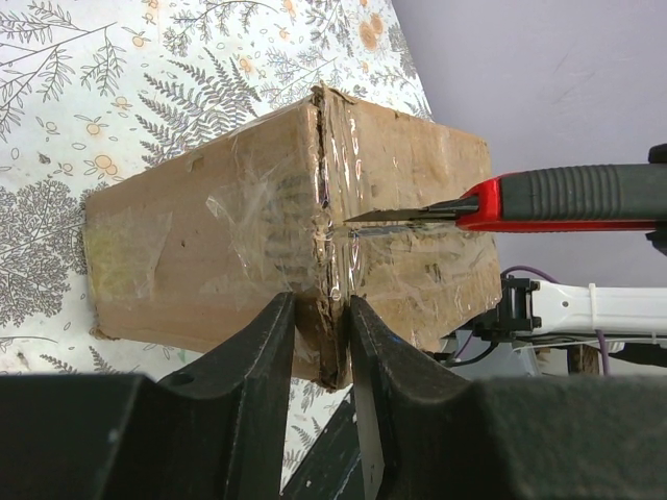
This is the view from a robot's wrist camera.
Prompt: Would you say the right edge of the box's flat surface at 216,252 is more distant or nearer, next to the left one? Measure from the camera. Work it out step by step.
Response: Normal (right, down, forward): x=-0.65, y=0.07, z=-0.76
Result: nearer

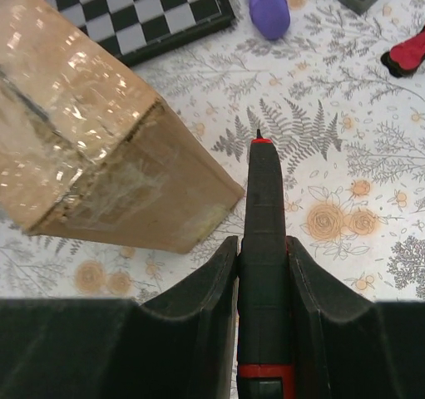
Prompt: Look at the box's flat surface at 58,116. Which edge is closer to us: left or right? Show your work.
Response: Normal (right, down, forward): x=-0.30, y=-0.22, z=-0.93
Result: the right edge

